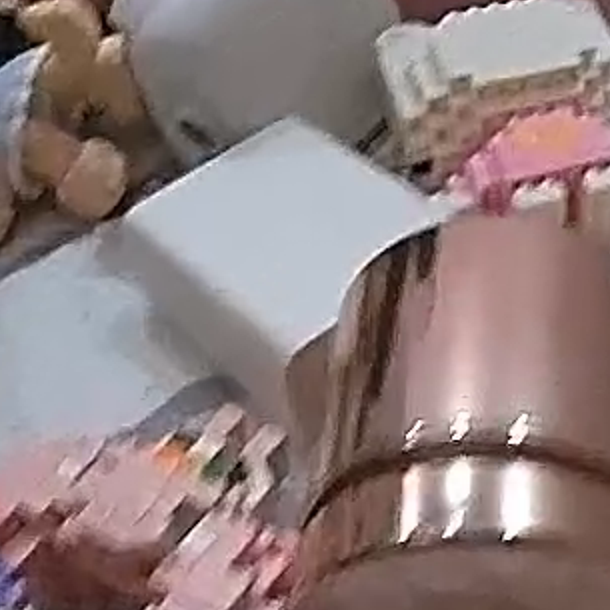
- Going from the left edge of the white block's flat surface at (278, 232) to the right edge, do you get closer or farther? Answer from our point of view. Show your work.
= Normal (right, down, forward): [-0.18, -0.71, -0.68]
Result: Closer.
